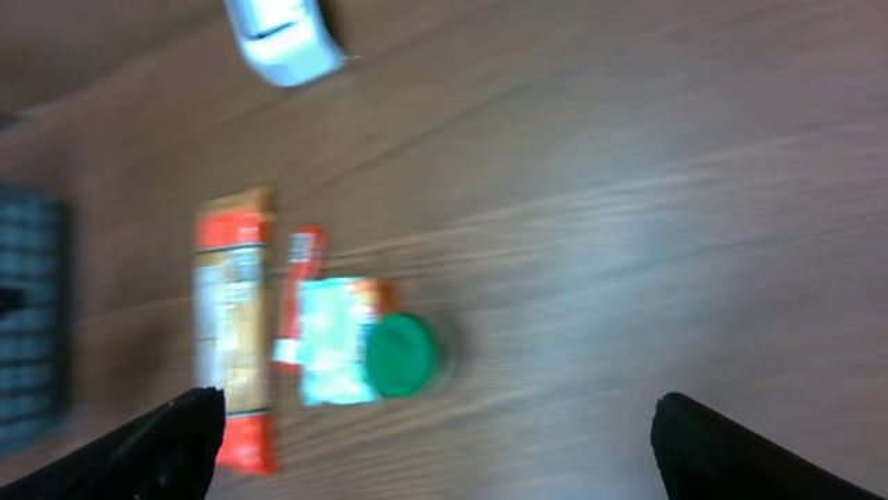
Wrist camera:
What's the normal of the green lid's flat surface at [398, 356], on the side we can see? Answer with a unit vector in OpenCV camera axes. (-0.37, -0.17, -0.91)
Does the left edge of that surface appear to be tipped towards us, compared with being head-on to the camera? no
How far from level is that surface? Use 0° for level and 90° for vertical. 2°
